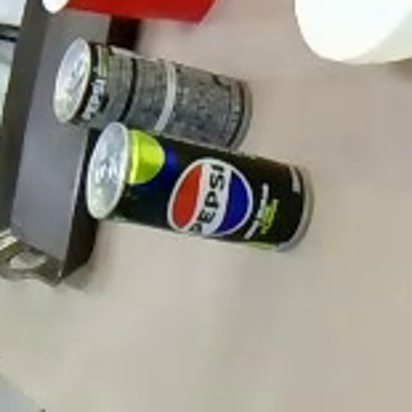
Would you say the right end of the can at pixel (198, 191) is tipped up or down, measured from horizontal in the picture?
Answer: down
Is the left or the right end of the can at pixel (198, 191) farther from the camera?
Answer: right
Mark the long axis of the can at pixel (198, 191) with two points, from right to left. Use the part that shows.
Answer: (308, 217) and (87, 167)
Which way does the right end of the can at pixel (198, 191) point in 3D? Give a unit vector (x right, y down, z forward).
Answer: [0.88, 0.20, 0.42]
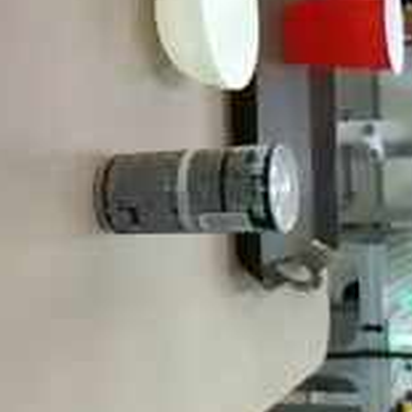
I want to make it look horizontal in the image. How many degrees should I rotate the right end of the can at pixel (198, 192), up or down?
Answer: turn it down by 5 degrees
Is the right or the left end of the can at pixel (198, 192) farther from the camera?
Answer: left
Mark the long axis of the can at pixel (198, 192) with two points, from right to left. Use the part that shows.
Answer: (297, 184) and (98, 200)
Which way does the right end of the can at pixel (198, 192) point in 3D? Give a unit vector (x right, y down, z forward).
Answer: [0.92, -0.07, -0.38]
